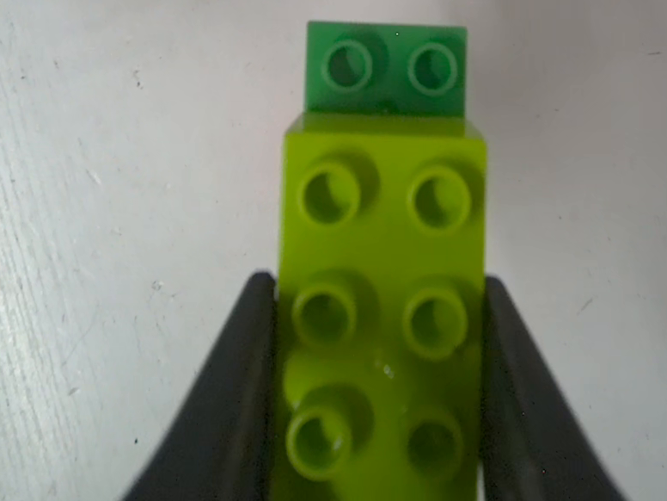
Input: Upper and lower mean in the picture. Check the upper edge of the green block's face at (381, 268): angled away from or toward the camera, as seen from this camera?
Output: toward the camera
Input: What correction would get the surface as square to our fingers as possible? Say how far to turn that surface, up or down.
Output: turn it 32 degrees down
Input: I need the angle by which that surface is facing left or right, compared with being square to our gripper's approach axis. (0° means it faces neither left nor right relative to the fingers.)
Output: 2 degrees right
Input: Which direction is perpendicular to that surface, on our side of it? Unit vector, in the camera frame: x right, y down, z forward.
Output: [-0.03, 0.31, -0.95]
